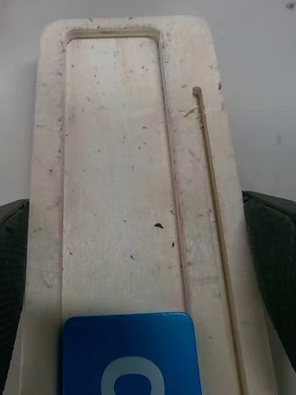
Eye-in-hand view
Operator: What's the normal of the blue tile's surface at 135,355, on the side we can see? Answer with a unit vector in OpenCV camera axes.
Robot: x=0.11, y=-0.37, z=-0.92
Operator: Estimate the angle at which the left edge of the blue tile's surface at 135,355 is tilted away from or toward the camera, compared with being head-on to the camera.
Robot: Toward the camera by 4°.
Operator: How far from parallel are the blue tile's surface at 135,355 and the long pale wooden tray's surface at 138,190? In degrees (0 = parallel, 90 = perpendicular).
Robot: 3°.
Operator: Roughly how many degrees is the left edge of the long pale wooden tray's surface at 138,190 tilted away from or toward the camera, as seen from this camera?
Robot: Toward the camera by 3°.
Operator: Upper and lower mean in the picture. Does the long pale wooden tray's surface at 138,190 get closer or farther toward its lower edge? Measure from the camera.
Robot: Closer.
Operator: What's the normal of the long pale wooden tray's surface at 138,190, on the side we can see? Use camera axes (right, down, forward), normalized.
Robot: x=0.07, y=-0.34, z=-0.94
